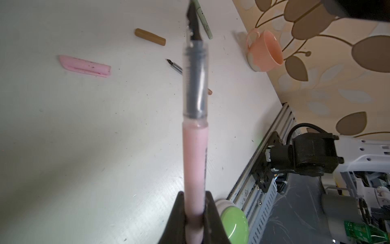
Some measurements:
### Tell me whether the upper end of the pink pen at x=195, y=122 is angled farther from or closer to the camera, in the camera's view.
Closer to the camera

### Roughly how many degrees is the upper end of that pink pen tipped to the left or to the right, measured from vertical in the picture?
0 deg

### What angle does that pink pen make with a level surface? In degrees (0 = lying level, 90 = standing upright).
27 deg

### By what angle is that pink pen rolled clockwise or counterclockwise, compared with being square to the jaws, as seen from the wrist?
0 deg

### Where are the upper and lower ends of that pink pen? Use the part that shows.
x=195, y=1 and x=195, y=243

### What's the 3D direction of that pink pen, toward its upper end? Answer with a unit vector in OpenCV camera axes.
[0.00, -0.96, -0.28]

